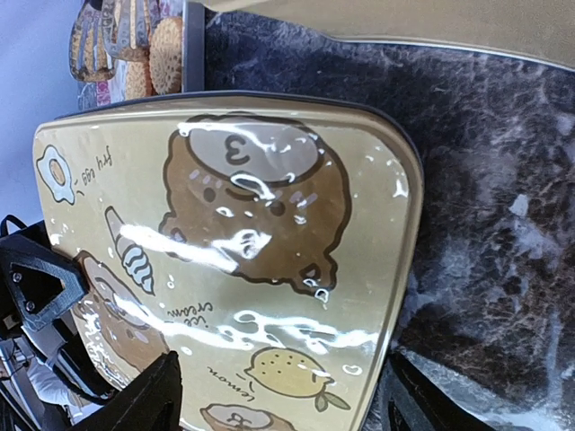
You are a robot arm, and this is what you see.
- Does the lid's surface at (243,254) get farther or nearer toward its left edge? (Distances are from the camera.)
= Farther
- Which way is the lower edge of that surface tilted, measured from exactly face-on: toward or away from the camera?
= Away
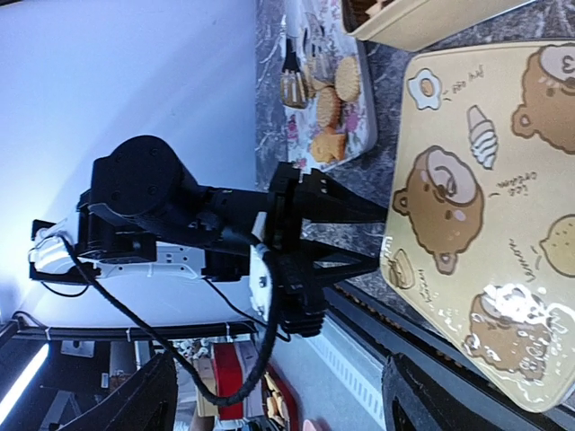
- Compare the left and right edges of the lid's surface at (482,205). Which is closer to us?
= Right
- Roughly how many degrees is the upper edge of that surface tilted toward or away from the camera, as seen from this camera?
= 1° toward
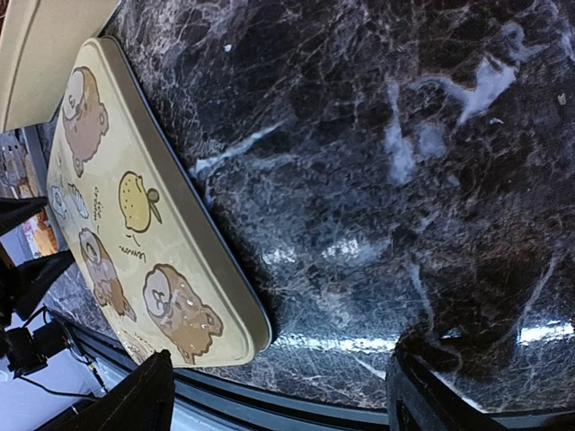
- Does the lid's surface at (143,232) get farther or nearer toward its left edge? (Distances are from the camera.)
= Farther
